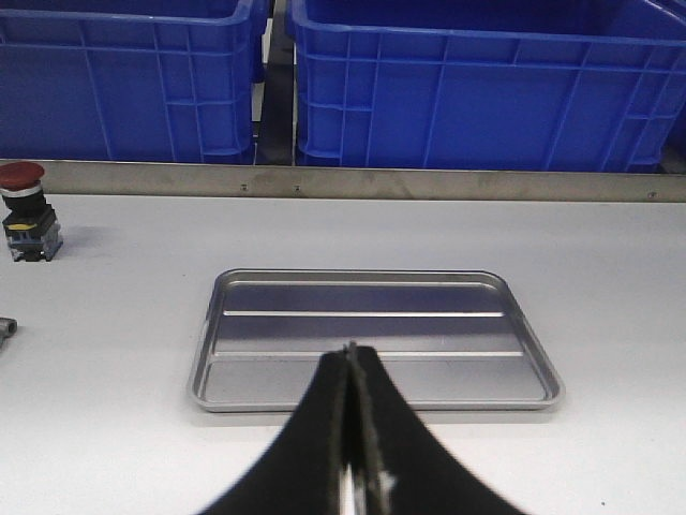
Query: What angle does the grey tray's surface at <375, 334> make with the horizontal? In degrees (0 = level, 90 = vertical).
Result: 0°.
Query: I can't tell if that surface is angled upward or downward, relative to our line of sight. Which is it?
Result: Up.
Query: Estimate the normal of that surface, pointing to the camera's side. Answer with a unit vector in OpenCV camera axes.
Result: (0.05, -0.85, -0.53)
